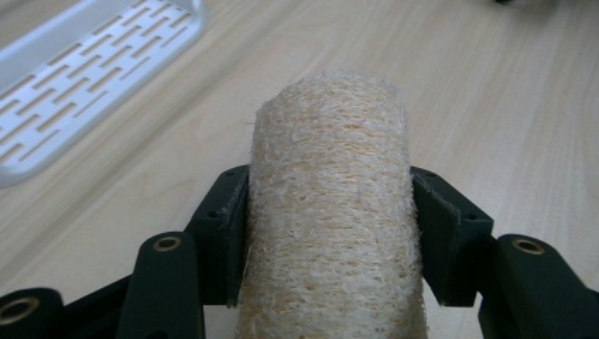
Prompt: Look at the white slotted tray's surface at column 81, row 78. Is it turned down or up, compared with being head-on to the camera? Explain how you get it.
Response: Normal (right, down, forward): (0.01, -0.45, -0.90)
Result: Up

